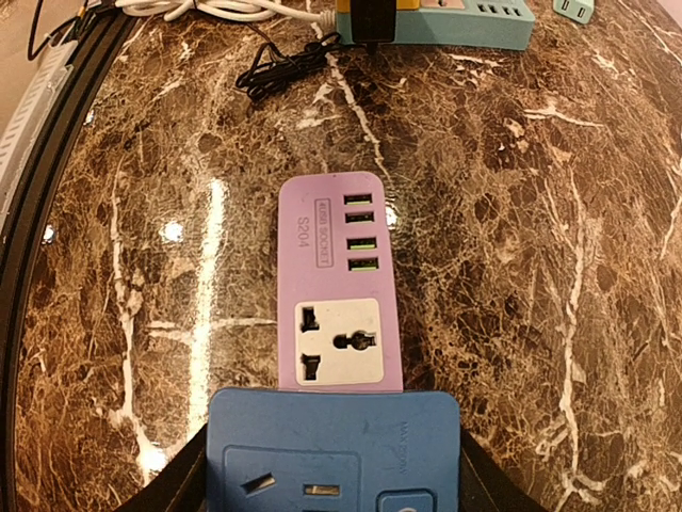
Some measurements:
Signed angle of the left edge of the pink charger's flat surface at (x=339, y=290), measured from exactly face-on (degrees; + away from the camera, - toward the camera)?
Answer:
4
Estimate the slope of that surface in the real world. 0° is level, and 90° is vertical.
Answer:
1°
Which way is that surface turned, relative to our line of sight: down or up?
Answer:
up
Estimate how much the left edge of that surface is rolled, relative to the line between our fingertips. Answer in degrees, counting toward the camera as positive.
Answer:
-4
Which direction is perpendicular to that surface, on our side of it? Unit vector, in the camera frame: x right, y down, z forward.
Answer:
[-0.06, -0.36, -0.93]
